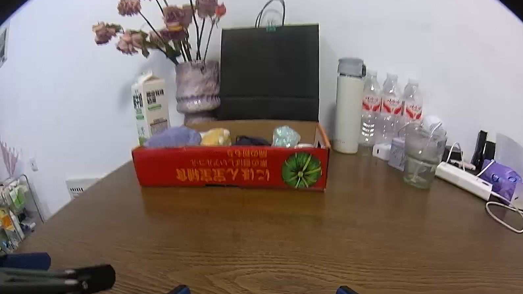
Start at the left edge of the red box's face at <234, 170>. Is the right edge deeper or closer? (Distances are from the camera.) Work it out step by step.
Normal (right, down, forward): [-0.15, 0.32, -0.94]
Result: closer

